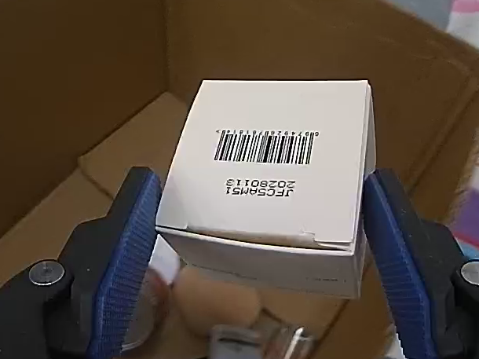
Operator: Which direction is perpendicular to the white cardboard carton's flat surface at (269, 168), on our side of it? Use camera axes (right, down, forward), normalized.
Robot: [-0.23, -0.44, -0.86]
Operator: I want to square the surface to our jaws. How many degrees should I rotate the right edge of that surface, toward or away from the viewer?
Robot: turn it away from the viewer by 13°
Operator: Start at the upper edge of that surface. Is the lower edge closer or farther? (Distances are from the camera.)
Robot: closer
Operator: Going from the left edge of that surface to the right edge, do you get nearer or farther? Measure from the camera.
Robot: nearer
